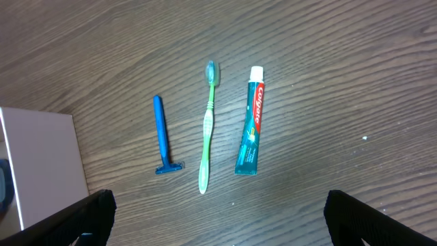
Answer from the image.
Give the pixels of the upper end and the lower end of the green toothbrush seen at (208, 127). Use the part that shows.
(214, 61) and (201, 193)
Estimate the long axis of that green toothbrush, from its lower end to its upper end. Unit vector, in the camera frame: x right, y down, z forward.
(0.10, -0.99, 0.03)
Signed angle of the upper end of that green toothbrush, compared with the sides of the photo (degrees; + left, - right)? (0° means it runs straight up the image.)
-6
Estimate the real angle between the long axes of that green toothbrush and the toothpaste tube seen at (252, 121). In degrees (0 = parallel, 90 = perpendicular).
2 degrees.
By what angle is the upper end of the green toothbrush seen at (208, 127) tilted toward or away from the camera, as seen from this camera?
0 degrees.
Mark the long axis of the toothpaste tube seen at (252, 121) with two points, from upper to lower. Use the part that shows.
(258, 66) and (246, 175)
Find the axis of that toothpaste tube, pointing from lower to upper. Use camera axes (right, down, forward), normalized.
(0.12, -0.99, 0.00)
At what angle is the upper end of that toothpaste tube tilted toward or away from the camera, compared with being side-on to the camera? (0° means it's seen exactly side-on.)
2 degrees away.
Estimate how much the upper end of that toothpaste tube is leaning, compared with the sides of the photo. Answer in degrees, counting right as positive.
7
